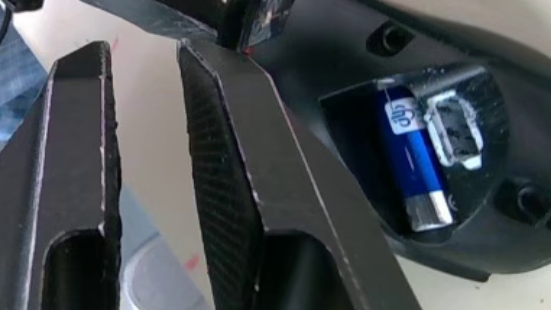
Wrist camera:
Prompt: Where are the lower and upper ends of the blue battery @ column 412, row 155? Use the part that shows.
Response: column 431, row 230 and column 394, row 86

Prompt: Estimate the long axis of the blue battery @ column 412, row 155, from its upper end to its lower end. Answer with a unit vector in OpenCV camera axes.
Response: (0.16, 0.99, -0.01)

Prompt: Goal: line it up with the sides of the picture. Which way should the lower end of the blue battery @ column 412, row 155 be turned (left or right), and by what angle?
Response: Turn it left by 14°

